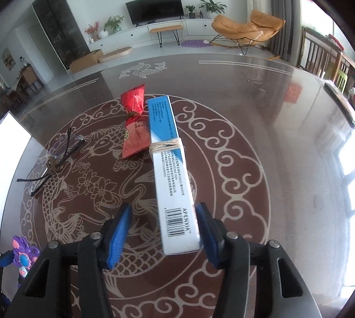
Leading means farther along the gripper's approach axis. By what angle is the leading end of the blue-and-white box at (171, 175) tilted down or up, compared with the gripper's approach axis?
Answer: Up by 47 degrees.
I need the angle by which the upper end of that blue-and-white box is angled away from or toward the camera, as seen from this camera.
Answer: Away from the camera by 34 degrees.
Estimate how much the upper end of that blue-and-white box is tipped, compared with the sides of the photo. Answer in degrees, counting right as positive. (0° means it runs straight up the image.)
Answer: -9
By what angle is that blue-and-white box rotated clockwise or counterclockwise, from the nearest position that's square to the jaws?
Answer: Counterclockwise by 9 degrees.
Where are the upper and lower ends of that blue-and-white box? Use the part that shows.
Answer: (158, 96) and (182, 253)
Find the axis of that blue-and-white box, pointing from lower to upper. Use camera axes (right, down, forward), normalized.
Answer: [-0.16, -0.84, 0.51]
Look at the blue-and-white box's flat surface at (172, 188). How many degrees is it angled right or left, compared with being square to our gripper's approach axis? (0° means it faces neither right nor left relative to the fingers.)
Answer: Left by 16 degrees.
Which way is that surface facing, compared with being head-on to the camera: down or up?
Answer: Up.
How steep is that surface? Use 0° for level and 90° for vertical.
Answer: 2 degrees.
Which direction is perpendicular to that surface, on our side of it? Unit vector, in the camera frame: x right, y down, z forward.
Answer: [-0.12, -0.50, -0.86]
